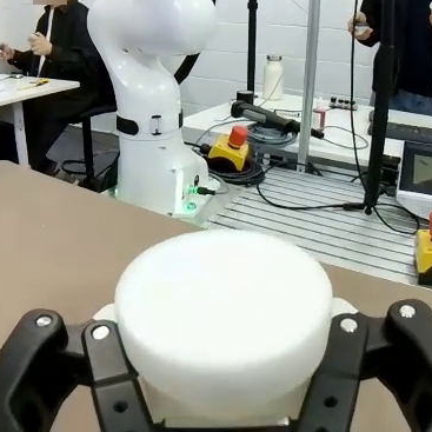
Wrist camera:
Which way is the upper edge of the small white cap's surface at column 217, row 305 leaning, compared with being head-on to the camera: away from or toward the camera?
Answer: away from the camera
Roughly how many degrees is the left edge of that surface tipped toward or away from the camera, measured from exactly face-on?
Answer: away from the camera by 7°
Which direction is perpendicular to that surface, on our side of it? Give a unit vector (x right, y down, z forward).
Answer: (-0.08, -0.85, -0.52)
